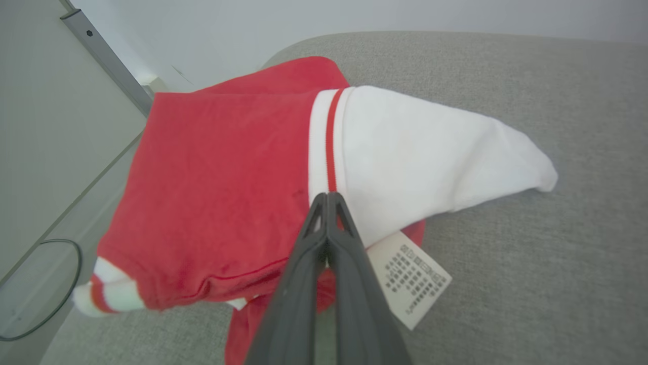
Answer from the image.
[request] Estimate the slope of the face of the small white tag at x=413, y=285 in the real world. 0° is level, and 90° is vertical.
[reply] 21 degrees
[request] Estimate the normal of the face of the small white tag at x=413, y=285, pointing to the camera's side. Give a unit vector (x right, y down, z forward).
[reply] [-0.03, -0.36, -0.93]
